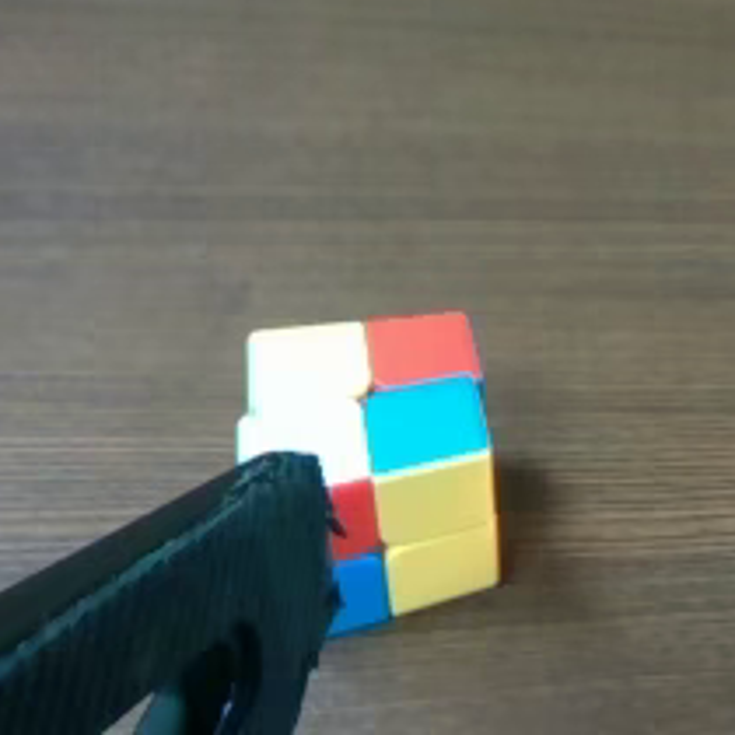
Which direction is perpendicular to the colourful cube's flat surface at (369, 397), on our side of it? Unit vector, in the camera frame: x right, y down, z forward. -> (-0.04, -0.64, -0.77)
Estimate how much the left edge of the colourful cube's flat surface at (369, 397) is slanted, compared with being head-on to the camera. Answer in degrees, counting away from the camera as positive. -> 3
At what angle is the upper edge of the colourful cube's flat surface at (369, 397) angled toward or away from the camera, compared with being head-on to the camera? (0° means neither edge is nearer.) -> 38 degrees away from the camera
